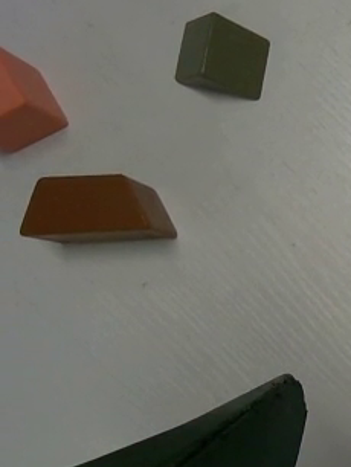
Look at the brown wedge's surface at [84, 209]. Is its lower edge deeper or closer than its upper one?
Closer.
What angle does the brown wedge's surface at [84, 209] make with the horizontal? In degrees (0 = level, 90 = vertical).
1 degree.
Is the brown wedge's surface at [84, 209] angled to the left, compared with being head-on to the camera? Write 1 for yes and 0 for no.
1
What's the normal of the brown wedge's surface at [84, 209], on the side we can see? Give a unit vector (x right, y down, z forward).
(-0.37, -0.11, -0.92)
